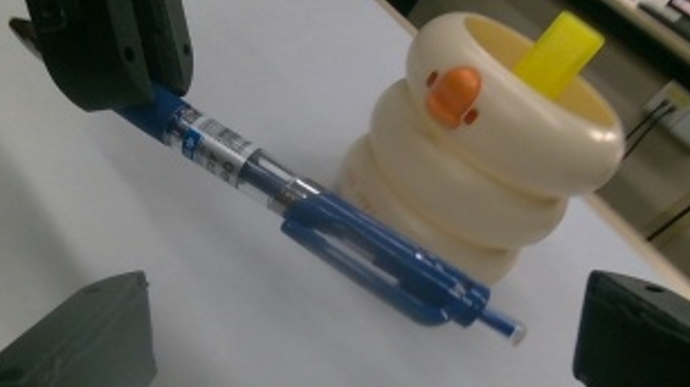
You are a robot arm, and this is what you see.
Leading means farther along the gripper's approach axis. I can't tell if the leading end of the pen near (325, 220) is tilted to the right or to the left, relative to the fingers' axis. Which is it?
left
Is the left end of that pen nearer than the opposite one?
nope
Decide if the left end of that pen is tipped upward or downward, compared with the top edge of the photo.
up
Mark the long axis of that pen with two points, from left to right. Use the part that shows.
(129, 90) and (515, 347)
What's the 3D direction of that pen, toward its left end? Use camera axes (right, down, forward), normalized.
x=-0.83, y=-0.53, z=0.18
